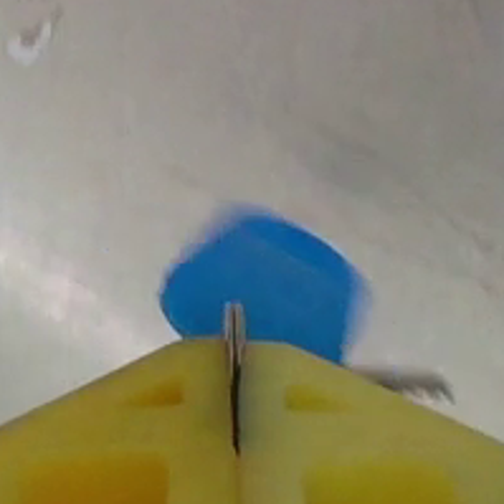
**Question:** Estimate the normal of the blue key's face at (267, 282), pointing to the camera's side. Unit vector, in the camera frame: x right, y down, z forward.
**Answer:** x=-0.13, y=0.27, z=-0.95

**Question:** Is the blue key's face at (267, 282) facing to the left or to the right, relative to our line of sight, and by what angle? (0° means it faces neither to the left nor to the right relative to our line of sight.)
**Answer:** To the left by 7 degrees

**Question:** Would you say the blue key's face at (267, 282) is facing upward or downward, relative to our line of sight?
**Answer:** Downward

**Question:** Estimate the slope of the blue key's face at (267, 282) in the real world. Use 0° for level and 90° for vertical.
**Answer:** 0 degrees

